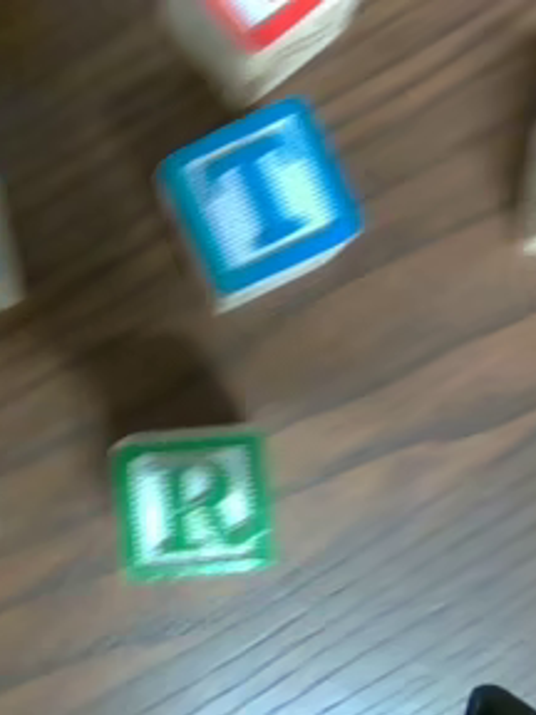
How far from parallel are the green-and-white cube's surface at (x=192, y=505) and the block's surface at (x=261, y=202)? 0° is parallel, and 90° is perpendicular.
1 degree.
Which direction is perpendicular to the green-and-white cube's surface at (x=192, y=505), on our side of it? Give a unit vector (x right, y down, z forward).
x=0.12, y=-0.04, z=-0.99
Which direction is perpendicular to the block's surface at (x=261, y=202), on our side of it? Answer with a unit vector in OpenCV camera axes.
x=0.10, y=-0.05, z=-0.99
